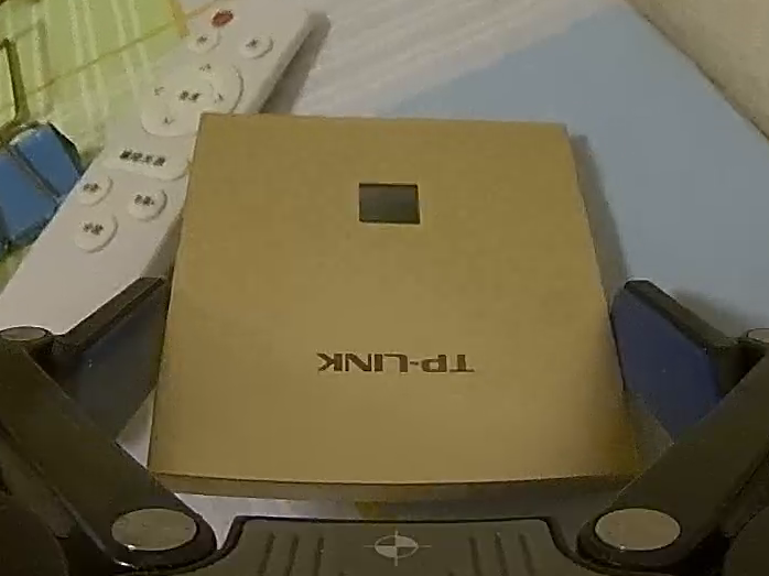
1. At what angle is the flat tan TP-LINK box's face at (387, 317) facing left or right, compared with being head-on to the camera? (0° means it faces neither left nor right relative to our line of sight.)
4° right.
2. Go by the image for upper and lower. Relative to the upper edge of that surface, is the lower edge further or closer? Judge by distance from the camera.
Closer.
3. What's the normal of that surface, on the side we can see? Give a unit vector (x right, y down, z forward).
x=0.06, y=-0.54, z=-0.84
